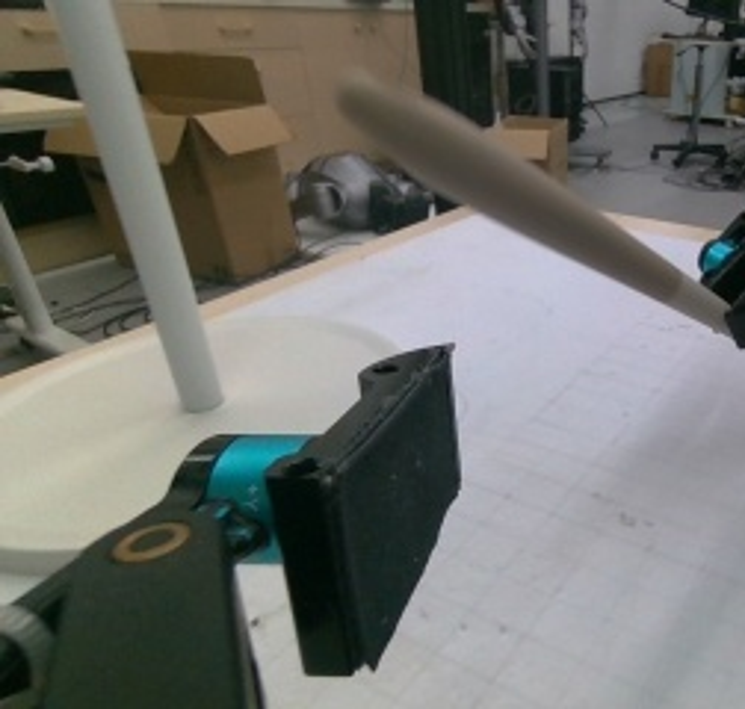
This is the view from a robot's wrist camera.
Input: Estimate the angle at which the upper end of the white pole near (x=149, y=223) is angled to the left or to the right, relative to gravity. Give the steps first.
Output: Ends: upper (x=80, y=0); lower (x=205, y=410)
Axis, lower to upper (right, down, forward): (-0.12, -0.88, -0.46)
Up: (-0.12, -0.87, -0.47)
Result: 0°
